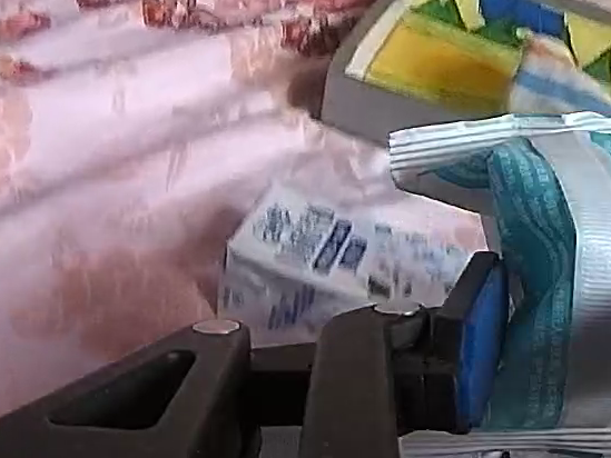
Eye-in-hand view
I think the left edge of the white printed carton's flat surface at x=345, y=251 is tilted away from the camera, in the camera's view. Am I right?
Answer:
nope
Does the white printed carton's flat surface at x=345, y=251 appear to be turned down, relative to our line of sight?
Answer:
nope
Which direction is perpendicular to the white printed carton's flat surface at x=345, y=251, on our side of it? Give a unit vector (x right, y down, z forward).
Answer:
x=0.14, y=-0.79, z=-0.60
